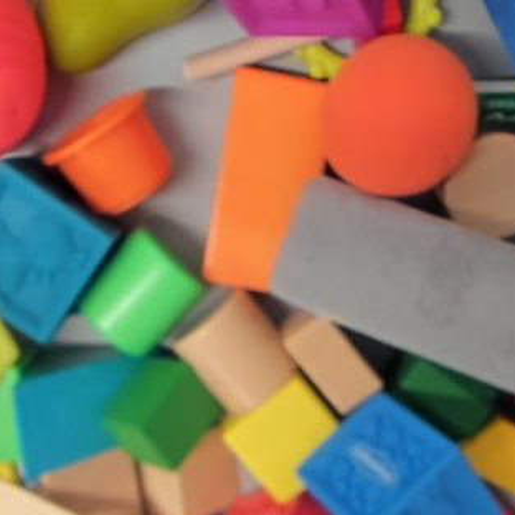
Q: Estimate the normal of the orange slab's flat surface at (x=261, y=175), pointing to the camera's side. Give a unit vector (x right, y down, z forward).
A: x=-0.05, y=0.15, z=-0.99
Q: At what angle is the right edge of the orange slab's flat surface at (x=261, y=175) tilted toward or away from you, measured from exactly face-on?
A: toward by 2°
